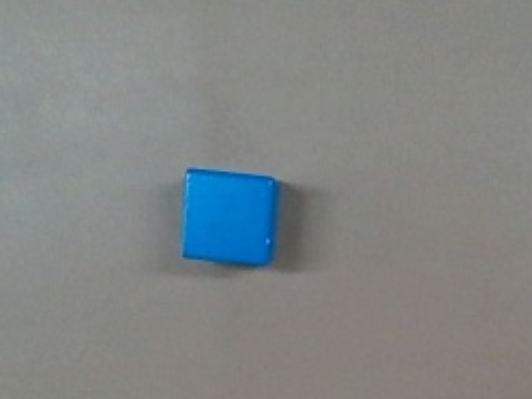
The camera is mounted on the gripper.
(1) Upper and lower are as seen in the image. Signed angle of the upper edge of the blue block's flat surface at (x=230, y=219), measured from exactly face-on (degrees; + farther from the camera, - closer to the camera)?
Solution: 0
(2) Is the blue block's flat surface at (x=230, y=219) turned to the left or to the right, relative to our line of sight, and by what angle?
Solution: 9 degrees left
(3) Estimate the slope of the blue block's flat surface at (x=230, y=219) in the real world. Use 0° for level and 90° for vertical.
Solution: 1 degree
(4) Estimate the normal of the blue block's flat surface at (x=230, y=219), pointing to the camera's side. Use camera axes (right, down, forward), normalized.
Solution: x=-0.11, y=-0.03, z=-0.99
